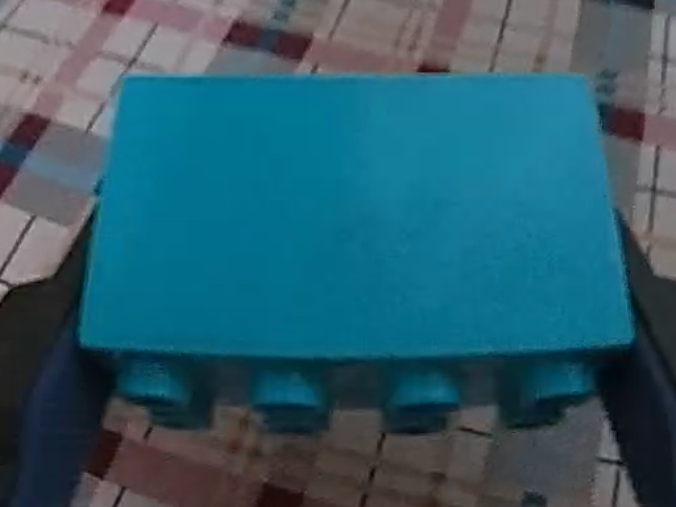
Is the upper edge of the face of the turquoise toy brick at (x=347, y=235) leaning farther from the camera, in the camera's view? yes
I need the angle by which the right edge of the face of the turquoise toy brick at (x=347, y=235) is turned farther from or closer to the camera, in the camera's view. farther by 1°
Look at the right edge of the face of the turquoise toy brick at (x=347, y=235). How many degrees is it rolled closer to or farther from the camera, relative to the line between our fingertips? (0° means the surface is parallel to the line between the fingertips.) 0°
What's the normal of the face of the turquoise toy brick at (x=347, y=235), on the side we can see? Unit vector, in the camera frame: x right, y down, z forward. (0.00, -0.38, -0.93)
